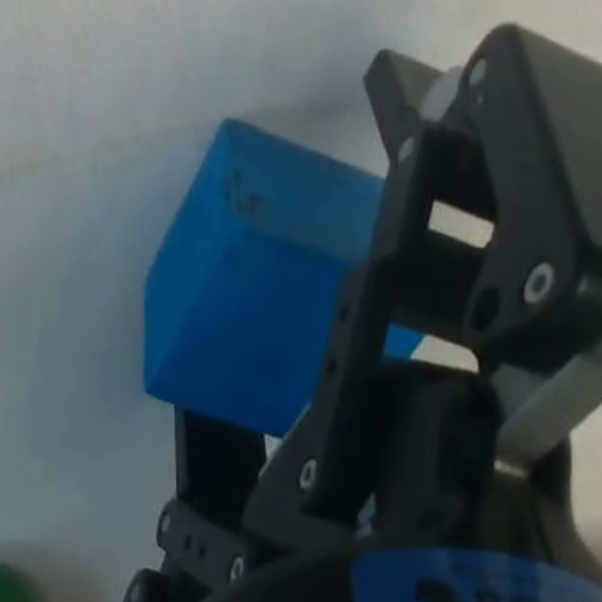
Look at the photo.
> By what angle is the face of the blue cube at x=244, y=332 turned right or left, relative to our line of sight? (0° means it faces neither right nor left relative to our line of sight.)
0 deg
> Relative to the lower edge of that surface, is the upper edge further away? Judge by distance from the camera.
No
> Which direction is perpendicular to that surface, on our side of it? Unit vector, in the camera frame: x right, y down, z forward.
[0.04, 0.53, -0.85]
